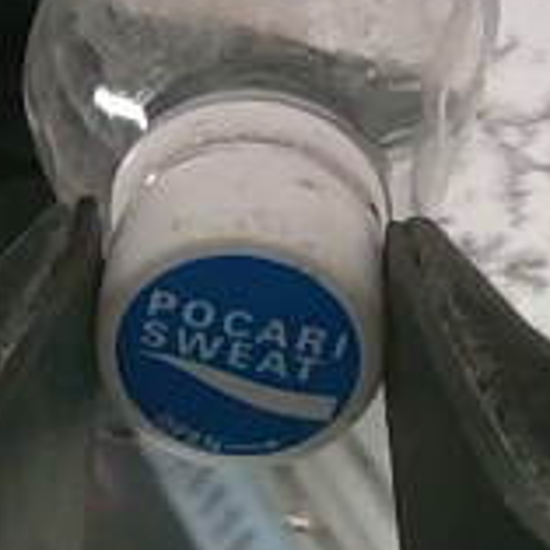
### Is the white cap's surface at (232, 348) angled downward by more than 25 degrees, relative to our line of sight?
yes

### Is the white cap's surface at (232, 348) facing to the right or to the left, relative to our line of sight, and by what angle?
5 degrees to the left

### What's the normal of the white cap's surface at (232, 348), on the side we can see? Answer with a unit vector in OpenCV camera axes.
[-0.05, 0.52, -0.85]

